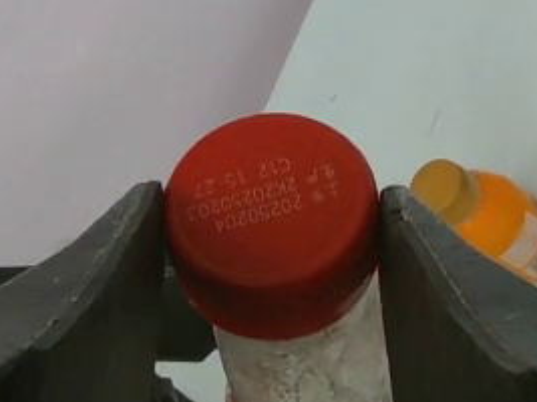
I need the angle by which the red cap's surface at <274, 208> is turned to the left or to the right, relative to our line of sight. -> 5 deg to the left.
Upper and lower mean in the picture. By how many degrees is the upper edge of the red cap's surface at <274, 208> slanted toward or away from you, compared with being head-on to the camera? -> 26 deg away from me.
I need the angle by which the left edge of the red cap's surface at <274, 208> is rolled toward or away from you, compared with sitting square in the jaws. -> 4 deg away from me.
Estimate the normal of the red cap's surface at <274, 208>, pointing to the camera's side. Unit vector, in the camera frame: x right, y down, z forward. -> x=-0.08, y=-0.44, z=-0.89
